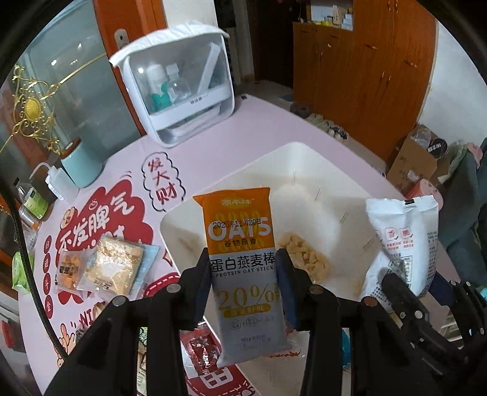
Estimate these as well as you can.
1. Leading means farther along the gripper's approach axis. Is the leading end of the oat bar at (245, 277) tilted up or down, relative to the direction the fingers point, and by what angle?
60° up.
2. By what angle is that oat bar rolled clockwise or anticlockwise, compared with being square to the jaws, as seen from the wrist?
7° anticlockwise.
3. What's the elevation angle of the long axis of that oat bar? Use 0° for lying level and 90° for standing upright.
21°.
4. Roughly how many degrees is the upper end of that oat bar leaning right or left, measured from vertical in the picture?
6° left.
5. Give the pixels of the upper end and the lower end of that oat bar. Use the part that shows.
(236, 188) and (254, 364)
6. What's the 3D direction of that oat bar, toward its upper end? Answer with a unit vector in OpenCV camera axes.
[-0.10, -0.95, 0.30]
